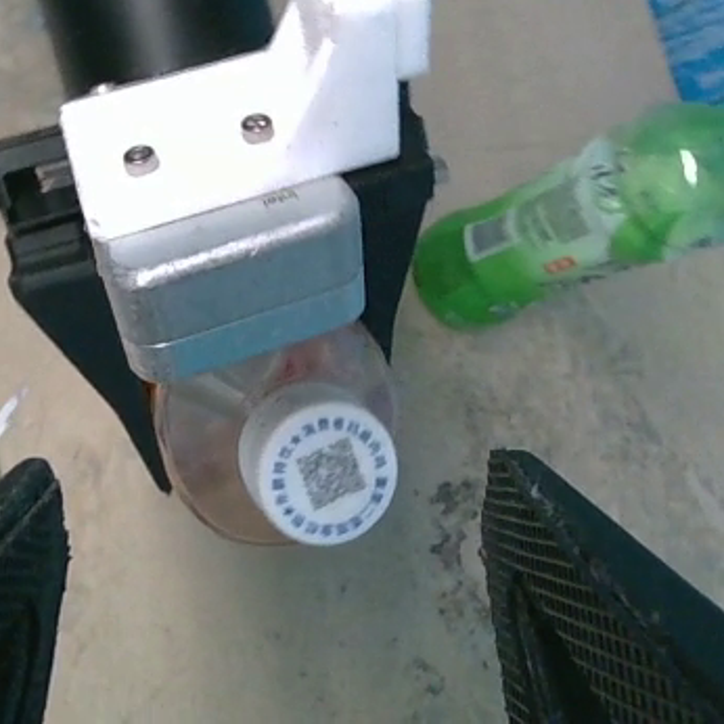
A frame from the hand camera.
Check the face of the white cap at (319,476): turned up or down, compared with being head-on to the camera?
Down
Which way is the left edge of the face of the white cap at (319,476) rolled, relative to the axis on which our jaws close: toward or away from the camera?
Toward
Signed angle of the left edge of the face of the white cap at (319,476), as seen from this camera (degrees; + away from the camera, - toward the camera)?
-17
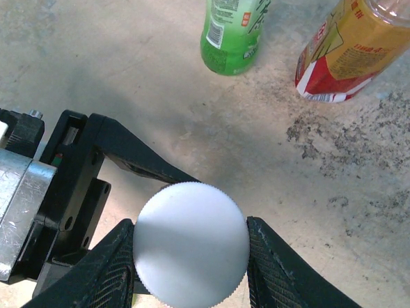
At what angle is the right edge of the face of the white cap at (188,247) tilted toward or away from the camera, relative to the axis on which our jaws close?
1° away
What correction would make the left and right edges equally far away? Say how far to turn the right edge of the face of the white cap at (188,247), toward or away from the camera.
0°
